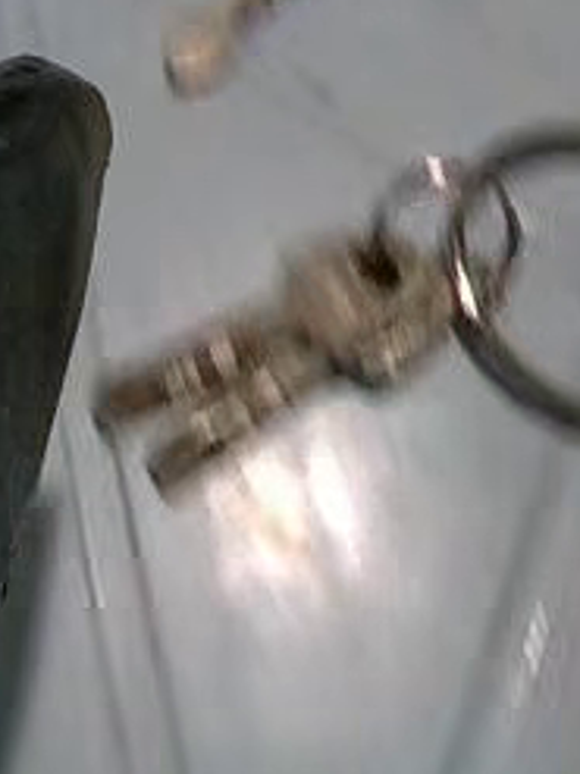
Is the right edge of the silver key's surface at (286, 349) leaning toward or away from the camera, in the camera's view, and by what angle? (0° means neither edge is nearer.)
7° away from the camera
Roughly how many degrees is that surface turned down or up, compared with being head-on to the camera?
24° up
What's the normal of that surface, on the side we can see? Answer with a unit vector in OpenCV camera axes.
[0.11, -0.37, -0.92]
